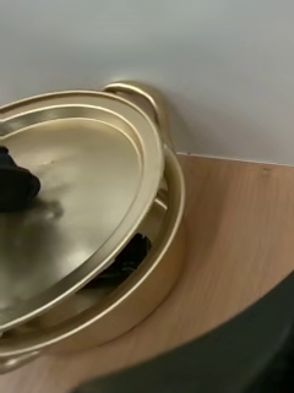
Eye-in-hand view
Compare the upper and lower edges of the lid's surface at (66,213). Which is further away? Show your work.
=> Normal (right, down, forward): (-0.21, -0.57, -0.80)
Result: upper
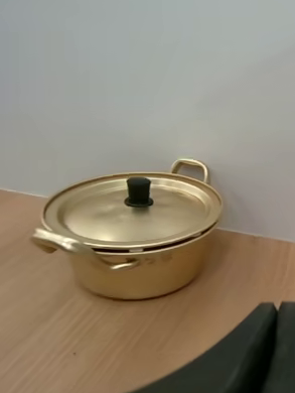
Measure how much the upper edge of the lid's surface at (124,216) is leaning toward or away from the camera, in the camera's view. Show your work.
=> Normal (right, down, forward): (-0.04, -0.91, -0.41)
Result: 63° away
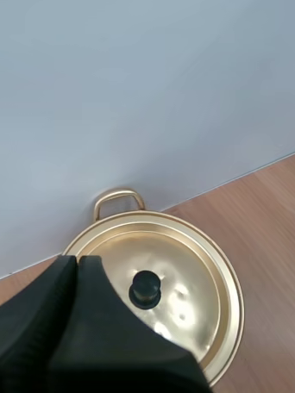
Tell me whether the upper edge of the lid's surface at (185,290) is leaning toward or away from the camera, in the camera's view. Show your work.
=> Normal (right, down, forward): (0.08, -0.58, -0.81)
Result: away
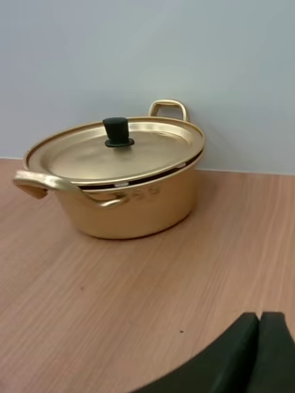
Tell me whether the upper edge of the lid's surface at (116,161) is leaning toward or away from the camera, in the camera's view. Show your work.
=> Normal (right, down, forward): (-0.19, -0.87, -0.45)
Result: away
